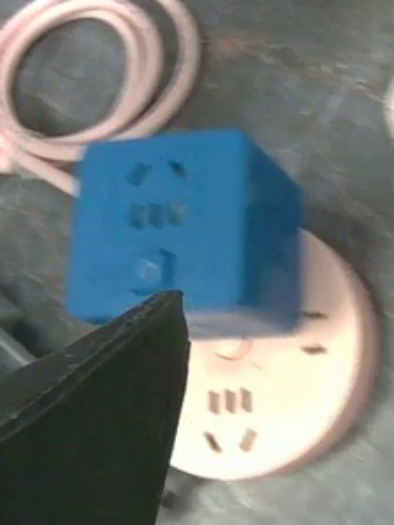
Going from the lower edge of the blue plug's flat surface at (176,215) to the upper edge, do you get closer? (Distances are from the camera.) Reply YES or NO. NO
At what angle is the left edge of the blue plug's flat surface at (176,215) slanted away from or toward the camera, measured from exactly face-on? Away by 28°.
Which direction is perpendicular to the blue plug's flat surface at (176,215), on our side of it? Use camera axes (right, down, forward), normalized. x=-0.43, y=-0.21, z=-0.88
